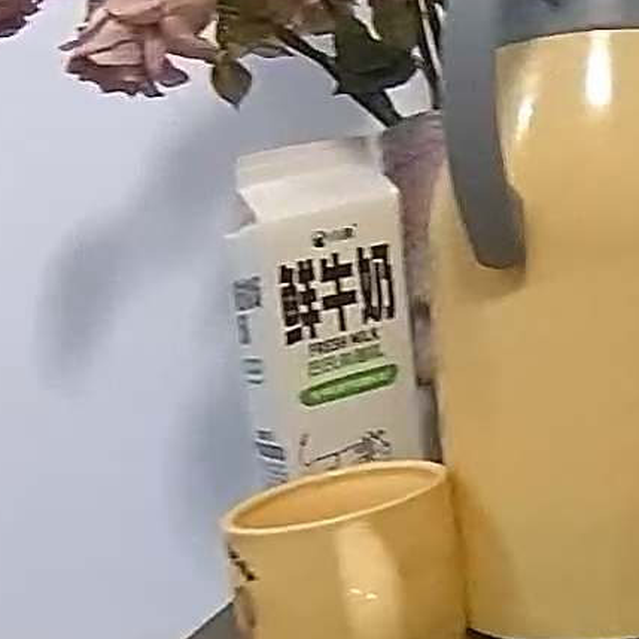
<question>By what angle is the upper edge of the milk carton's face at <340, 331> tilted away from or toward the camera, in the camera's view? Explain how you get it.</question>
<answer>Normal (right, down, forward): (0.26, -0.01, -0.97)
Result: 0 degrees</answer>
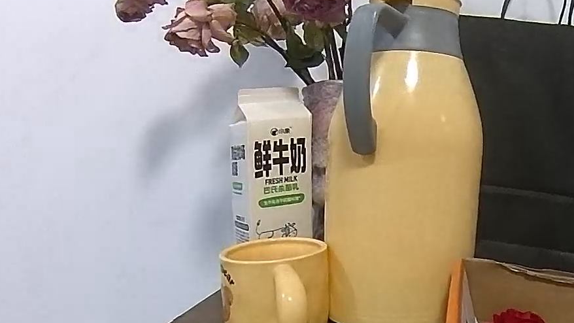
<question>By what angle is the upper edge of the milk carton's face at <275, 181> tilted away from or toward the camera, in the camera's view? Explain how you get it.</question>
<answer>Normal (right, down, forward): (0.32, 0.00, -0.95)
Result: 2 degrees toward</answer>
